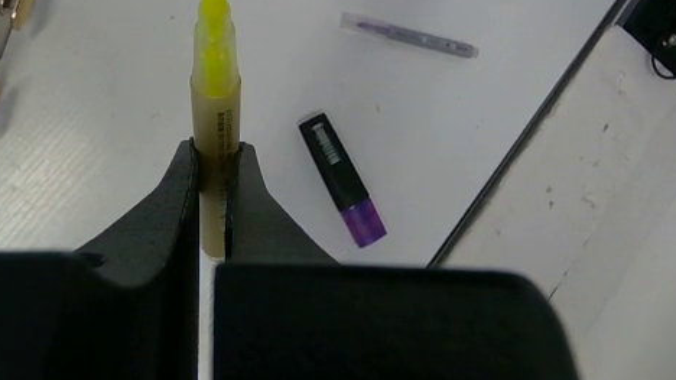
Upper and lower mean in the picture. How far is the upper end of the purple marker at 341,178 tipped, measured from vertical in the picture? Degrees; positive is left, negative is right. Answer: 28
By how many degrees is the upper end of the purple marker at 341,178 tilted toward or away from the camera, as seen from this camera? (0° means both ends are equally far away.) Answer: toward the camera by 7°
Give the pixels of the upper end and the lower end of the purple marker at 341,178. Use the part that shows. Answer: 309,117 and 374,242
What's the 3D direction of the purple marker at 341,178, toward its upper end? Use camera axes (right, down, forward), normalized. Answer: [-0.45, -0.88, -0.13]
